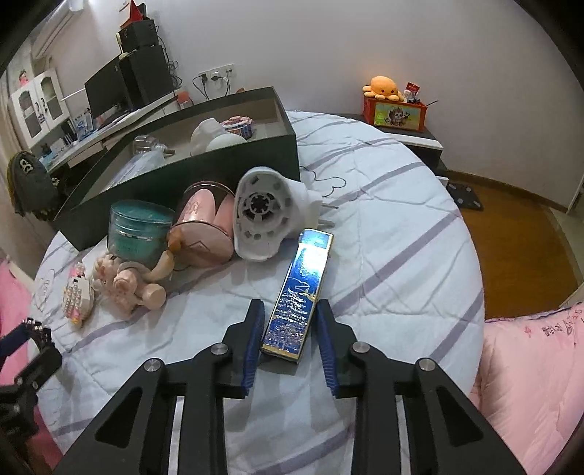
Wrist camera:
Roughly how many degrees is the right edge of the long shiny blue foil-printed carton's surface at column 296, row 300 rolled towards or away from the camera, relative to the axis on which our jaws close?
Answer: 2 deg towards
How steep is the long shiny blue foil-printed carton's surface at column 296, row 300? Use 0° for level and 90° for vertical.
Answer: 8 deg
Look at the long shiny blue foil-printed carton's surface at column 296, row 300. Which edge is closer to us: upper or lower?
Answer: lower
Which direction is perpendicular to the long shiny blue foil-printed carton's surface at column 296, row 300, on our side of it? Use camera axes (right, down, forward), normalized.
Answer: (-0.02, -0.58, -0.82)
